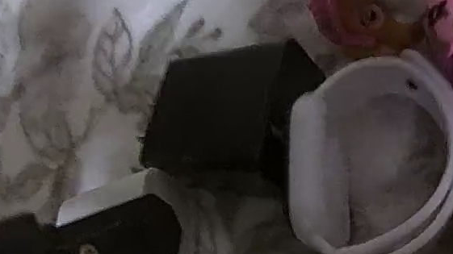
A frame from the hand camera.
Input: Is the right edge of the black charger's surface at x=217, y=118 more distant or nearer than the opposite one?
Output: nearer
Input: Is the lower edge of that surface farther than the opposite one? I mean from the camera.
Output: no
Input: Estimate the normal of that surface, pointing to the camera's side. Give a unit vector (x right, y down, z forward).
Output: [-0.62, -0.38, -0.69]
